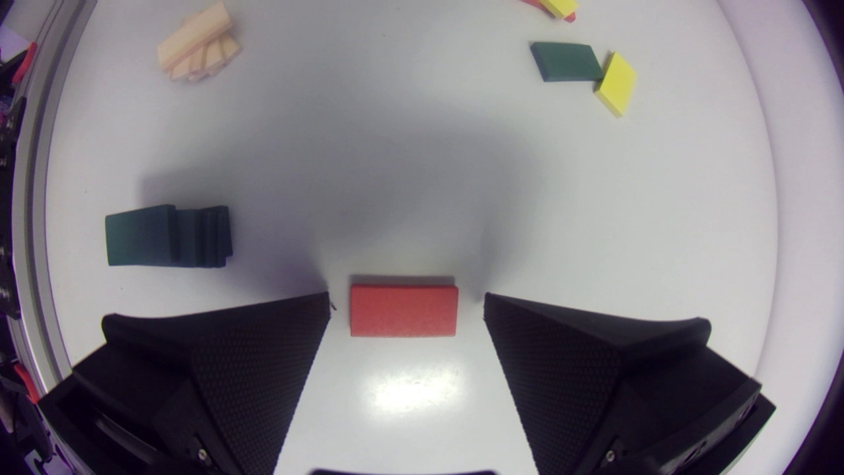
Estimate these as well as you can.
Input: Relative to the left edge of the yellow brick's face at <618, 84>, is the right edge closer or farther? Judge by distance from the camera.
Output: farther
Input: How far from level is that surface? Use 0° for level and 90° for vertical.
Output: 1 degree
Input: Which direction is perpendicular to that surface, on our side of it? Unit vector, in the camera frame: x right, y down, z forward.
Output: [0.14, 0.03, -0.99]
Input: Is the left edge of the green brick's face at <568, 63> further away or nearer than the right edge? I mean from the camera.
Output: nearer
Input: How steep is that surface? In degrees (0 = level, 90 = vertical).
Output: 1 degree
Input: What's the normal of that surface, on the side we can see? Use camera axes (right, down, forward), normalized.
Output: [0.14, 0.05, -0.99]
